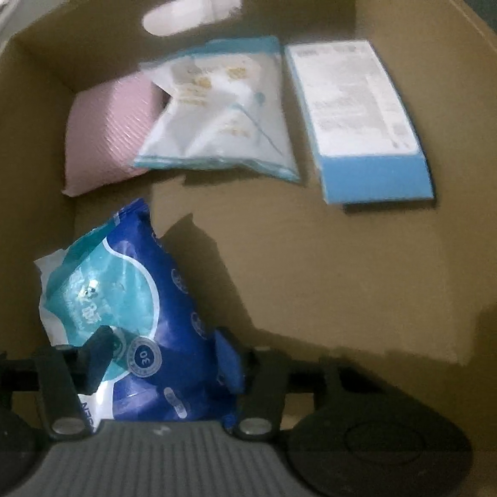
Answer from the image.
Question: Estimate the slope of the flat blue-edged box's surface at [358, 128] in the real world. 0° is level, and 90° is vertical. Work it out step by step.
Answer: Normal (right, down, forward): x=-0.17, y=-0.25, z=-0.95
Up: x=-0.18, y=-0.25, z=-0.95
Result: 1 degree

